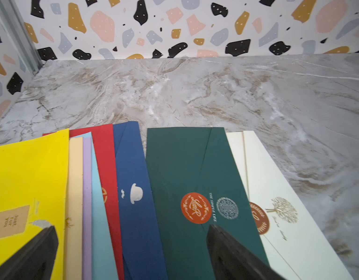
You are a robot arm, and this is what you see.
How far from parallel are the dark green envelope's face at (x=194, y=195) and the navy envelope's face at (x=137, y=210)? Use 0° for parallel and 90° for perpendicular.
1 degree
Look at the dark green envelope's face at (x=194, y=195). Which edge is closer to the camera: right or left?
the left edge
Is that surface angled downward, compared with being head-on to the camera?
no
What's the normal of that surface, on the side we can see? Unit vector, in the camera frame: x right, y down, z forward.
(0.16, -0.66, -0.73)
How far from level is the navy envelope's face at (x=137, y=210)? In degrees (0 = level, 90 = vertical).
1 degree
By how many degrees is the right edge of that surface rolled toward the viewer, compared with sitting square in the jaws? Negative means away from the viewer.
2
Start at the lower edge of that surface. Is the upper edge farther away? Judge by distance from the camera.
yes
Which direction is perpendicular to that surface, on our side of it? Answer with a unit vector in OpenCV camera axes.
(0.18, -0.66, -0.73)
